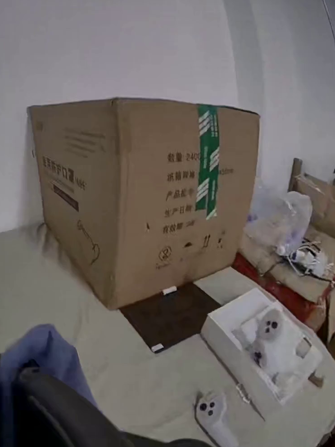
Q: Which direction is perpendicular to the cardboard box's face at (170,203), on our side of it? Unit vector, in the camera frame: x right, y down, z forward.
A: x=0.63, y=0.39, z=-0.67
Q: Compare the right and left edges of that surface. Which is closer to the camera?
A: Left
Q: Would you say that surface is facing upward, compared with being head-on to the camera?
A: No
